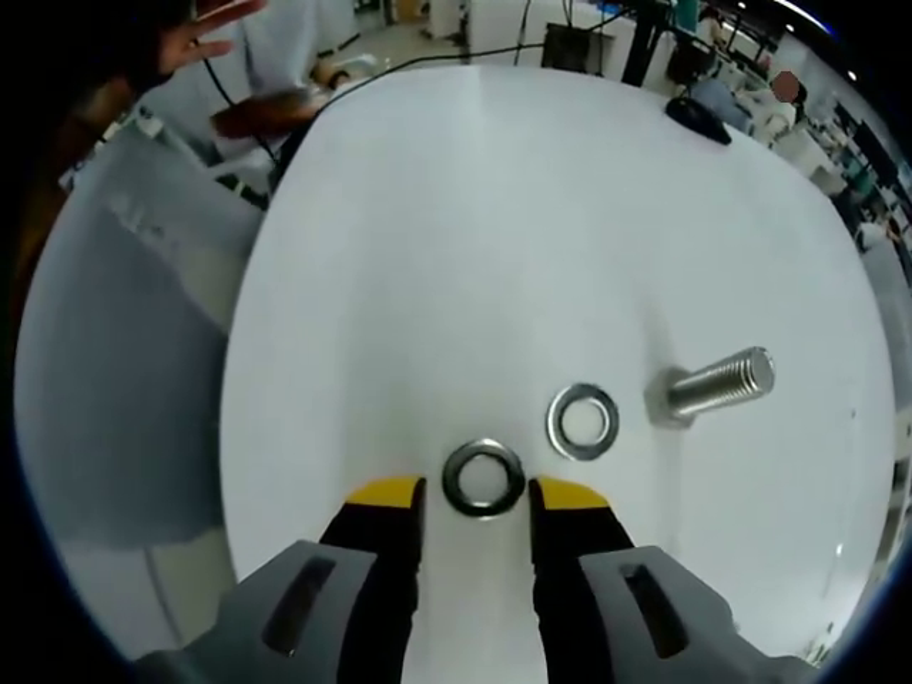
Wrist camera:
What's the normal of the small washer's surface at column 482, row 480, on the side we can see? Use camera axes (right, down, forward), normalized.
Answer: x=-0.06, y=-0.32, z=-0.95
